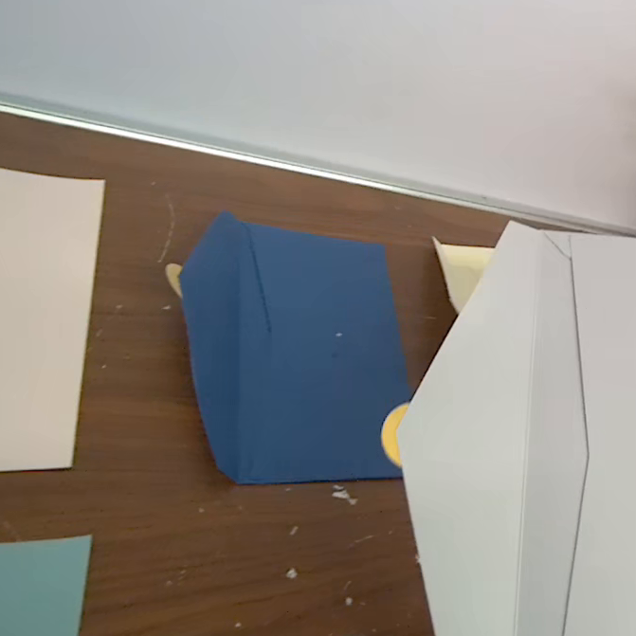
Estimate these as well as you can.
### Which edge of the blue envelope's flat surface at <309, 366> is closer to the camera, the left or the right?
the left edge

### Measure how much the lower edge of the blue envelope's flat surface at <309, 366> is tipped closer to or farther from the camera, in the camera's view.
closer to the camera by 41 degrees

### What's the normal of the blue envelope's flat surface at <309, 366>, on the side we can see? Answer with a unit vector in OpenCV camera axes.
(0.24, -0.68, -0.70)

